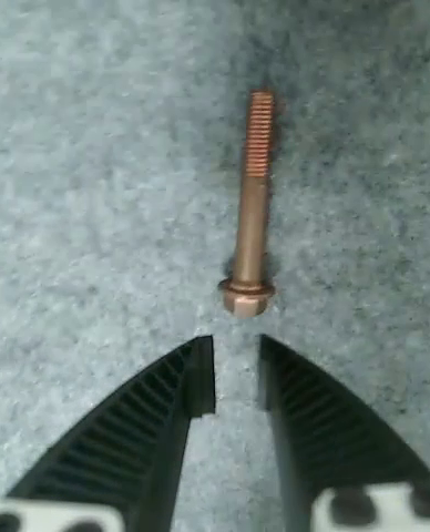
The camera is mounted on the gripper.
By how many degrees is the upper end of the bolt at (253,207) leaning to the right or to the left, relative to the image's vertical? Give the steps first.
Ends: upper (263,90); lower (244,316)
Result: 5 degrees right
